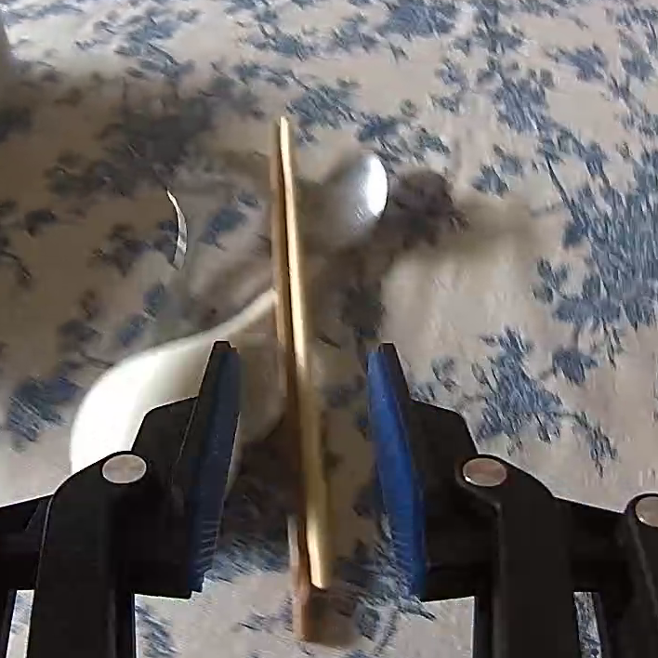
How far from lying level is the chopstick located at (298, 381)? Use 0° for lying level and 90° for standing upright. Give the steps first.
Ends: upper (276, 118); lower (322, 639)
Axis, lower to upper (right, down, forward): [-0.11, -0.86, 0.50]
Up: [0.02, -0.52, -0.86]
Result: 1°

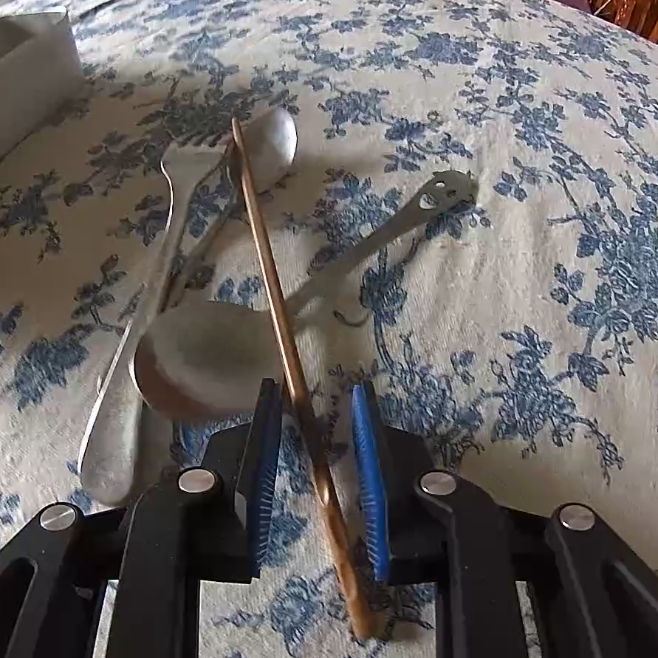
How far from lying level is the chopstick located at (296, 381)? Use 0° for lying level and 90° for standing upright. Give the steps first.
Ends: lower (367, 638); upper (234, 118)
Axis, upper to lower (right, down, forward): [0.26, 0.85, -0.45]
Up: [0.05, -0.51, -0.86]
Result: 2°

